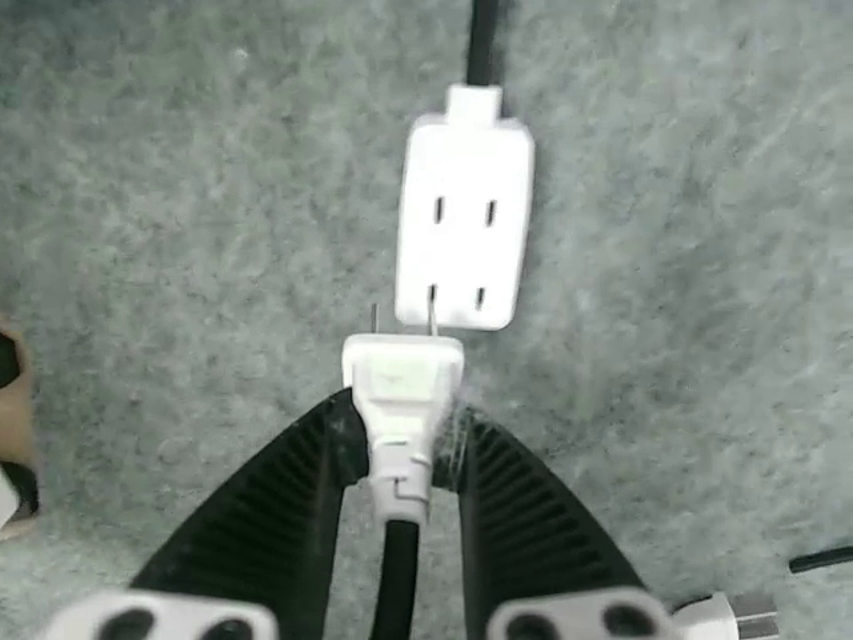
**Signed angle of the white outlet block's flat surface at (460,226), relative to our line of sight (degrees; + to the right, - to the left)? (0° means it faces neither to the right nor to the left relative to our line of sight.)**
0

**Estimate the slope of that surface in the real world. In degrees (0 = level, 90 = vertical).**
7 deg

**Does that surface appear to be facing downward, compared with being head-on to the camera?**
yes

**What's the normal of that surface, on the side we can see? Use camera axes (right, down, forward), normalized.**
x=-0.04, y=0.44, z=-0.90

